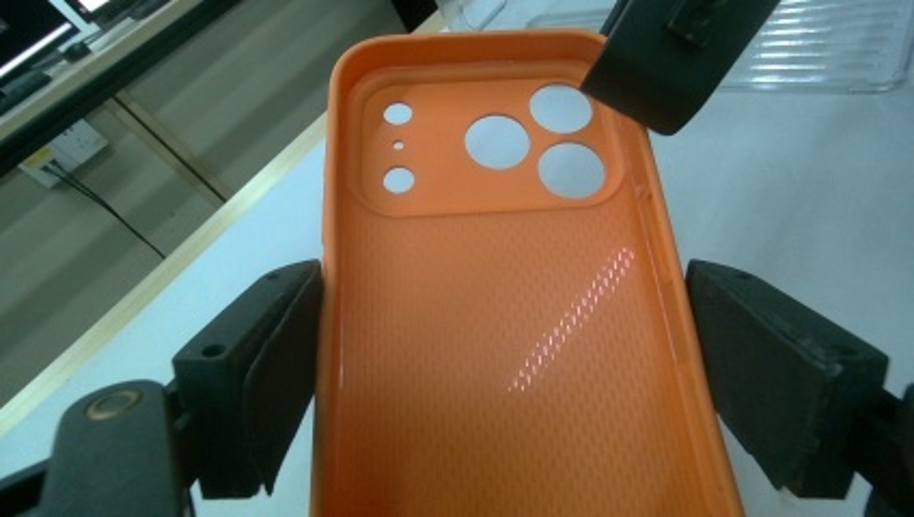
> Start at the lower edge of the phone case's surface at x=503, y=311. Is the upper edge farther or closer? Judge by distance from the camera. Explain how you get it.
Normal (right, down, forward): (0.01, -0.37, -0.93)
Result: farther
